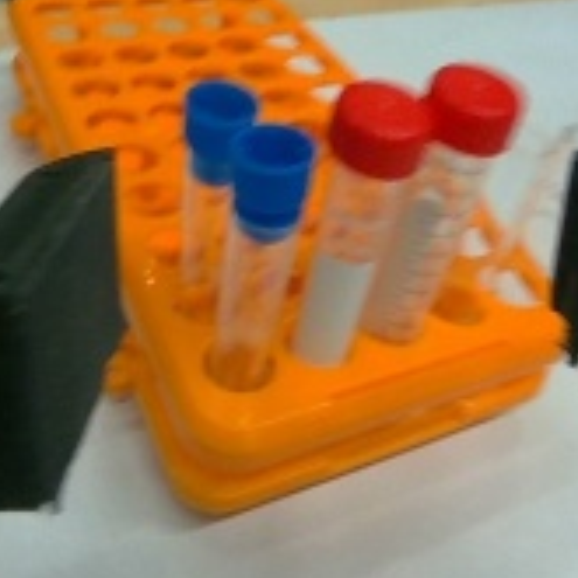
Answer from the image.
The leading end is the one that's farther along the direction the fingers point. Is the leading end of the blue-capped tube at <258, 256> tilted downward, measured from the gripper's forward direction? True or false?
True
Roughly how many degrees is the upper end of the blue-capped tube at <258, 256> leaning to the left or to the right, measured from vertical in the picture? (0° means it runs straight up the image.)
Right by 9 deg
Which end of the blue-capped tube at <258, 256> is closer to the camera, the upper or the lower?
Upper
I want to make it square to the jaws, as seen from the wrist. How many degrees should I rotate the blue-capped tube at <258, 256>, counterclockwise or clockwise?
Turn it CCW by 7 deg
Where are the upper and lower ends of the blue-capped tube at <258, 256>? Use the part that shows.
<279, 125> and <236, 390>
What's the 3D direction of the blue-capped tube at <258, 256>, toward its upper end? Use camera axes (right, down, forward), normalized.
[0.14, -0.62, -0.77]
